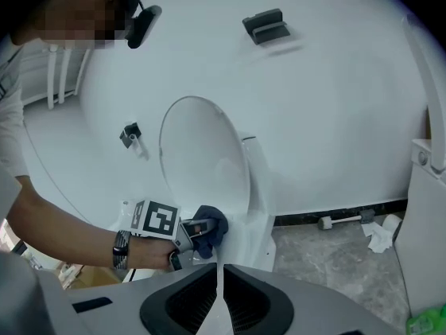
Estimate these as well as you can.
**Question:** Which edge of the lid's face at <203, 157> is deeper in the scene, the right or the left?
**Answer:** The left edge.

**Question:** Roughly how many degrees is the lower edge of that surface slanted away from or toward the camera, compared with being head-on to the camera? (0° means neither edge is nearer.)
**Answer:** 6° away from the camera.

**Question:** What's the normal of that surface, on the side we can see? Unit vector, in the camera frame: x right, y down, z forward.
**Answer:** x=-0.44, y=0.14, z=-0.89

